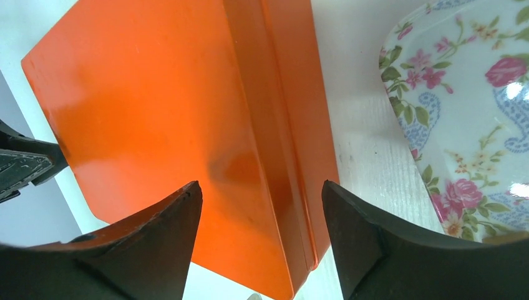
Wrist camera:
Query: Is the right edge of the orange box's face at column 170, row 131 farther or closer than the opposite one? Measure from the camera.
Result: closer
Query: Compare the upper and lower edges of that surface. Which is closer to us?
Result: the upper edge
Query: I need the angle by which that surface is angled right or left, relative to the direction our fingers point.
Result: left by 39°
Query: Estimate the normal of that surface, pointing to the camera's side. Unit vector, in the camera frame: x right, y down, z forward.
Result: [-0.59, 0.34, -0.73]
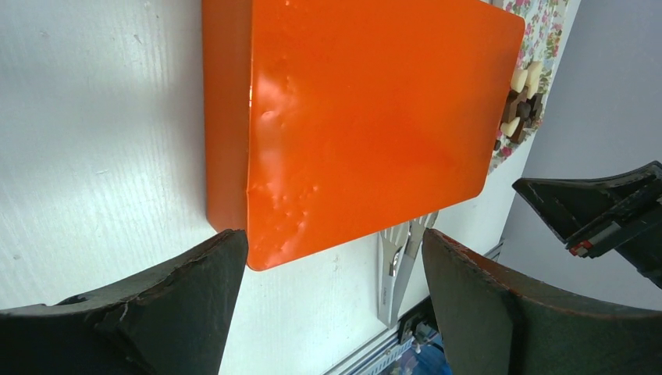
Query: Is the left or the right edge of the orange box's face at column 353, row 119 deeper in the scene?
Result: the right edge
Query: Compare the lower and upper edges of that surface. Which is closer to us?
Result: the upper edge
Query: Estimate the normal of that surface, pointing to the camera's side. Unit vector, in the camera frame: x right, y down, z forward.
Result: [0.62, 0.36, -0.70]
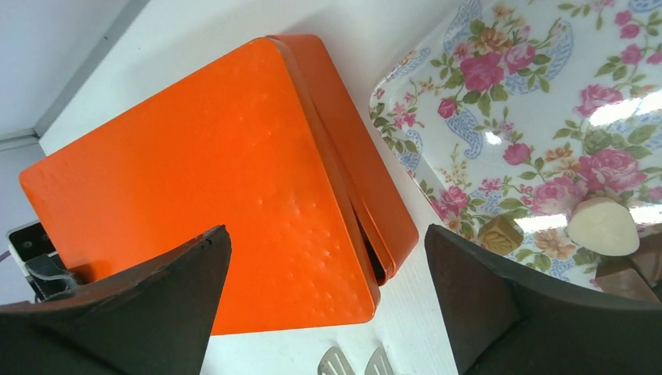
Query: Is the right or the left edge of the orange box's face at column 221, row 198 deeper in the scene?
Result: the left edge
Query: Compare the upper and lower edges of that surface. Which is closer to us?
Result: the upper edge
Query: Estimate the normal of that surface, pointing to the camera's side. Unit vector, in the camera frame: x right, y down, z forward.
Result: [-0.37, 0.25, -0.89]
